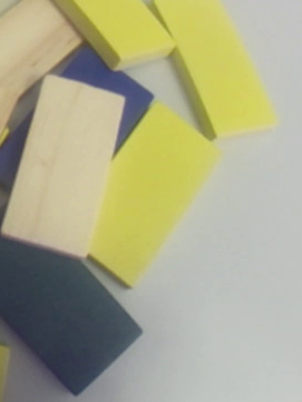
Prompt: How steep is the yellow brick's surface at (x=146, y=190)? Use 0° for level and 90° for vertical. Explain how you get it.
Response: Normal (right, down, forward): x=0.29, y=-0.24, z=-0.93
Up: x=0.30, y=-0.22, z=-0.93
Result: 1°

